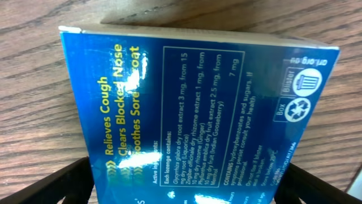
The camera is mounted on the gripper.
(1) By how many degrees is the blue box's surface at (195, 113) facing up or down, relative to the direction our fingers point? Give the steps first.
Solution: Normal (right, down, forward): [0.01, 0.40, -0.92]
Fingers: [0.00, -0.42, 0.91]
Result: 1° up.
